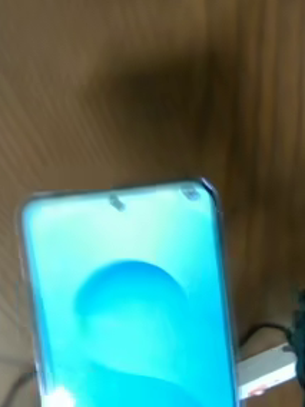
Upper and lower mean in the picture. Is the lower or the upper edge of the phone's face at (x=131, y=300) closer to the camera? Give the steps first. Normal (right, down, forward): (0.02, 0.18, -0.98)
Result: upper
